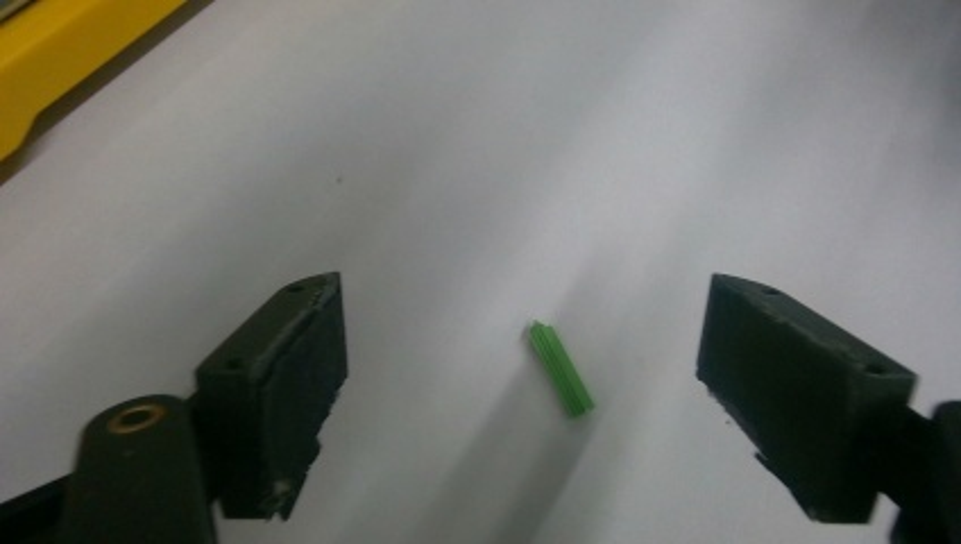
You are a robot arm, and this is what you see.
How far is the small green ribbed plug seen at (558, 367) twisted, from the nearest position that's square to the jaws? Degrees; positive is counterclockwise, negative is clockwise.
30
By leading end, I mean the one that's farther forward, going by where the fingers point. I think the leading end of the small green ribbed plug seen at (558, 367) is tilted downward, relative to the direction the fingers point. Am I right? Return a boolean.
False
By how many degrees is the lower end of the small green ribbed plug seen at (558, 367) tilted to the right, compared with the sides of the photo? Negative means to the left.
28
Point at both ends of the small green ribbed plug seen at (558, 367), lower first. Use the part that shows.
(584, 415) and (534, 321)
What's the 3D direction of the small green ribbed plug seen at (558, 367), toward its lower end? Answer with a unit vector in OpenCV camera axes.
(0.44, 0.87, -0.21)
